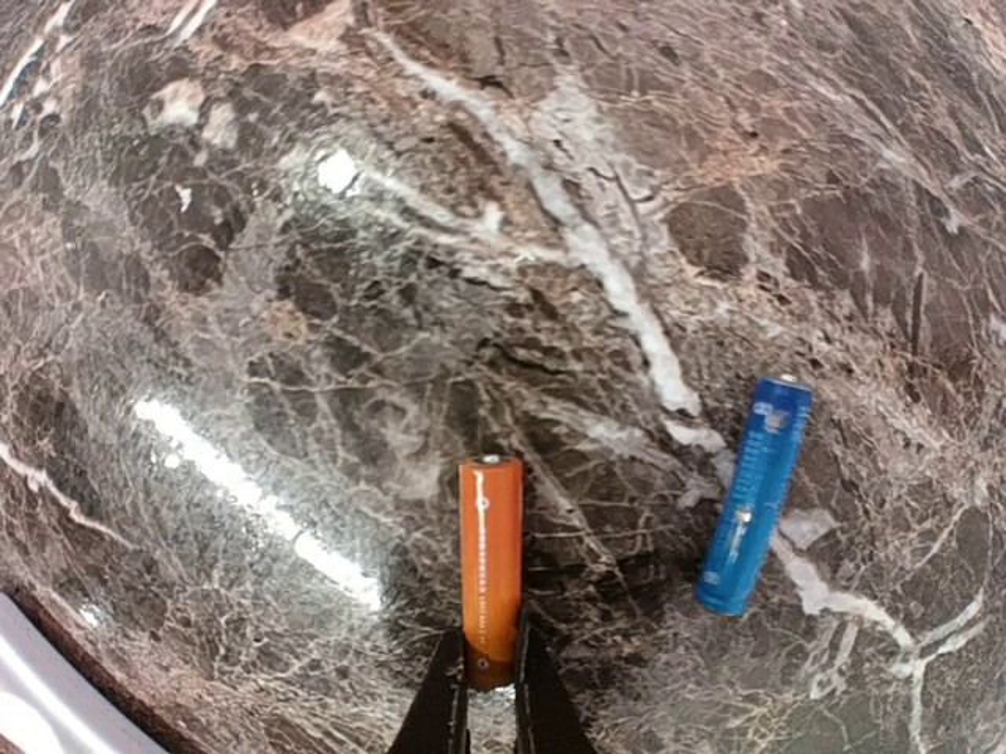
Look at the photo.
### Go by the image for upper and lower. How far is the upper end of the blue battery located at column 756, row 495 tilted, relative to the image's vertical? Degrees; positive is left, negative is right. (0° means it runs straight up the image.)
-18

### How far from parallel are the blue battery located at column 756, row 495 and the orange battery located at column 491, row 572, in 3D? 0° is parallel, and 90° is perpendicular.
13°.

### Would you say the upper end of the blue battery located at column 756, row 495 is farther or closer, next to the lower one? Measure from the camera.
Closer.

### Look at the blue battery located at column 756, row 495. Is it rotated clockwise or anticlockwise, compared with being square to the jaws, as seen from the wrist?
Clockwise.

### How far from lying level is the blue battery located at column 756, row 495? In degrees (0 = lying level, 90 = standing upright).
1°.

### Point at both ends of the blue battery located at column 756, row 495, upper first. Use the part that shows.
column 789, row 376 and column 714, row 610

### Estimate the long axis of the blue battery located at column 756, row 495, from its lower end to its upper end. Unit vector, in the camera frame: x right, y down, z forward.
x=0.24, y=-0.97, z=-0.07

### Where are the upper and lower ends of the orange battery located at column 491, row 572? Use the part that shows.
column 493, row 456 and column 488, row 688

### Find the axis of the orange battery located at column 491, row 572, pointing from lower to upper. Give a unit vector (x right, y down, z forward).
x=0.02, y=-1.00, z=0.00

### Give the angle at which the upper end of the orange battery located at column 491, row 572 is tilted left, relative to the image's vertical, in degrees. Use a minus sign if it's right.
-1

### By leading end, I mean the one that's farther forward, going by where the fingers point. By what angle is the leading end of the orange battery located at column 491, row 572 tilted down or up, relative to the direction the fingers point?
65° up.

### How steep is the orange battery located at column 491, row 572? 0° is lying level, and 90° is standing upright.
5°.

